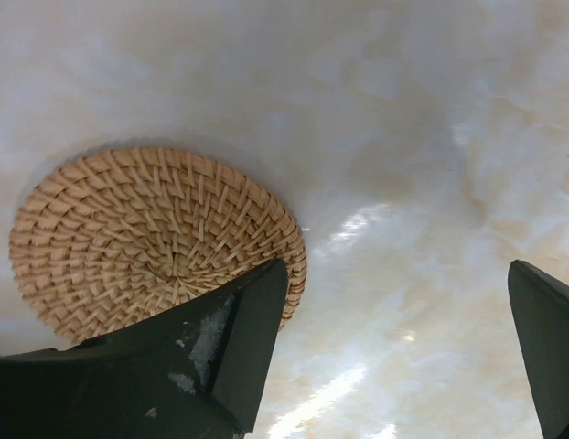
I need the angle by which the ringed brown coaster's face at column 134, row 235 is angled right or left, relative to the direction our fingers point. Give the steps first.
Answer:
Normal (right, down, forward): x=-0.09, y=0.41, z=-0.91
Fingers: x=0.17, y=-0.76, z=0.62
Result: 10 deg right
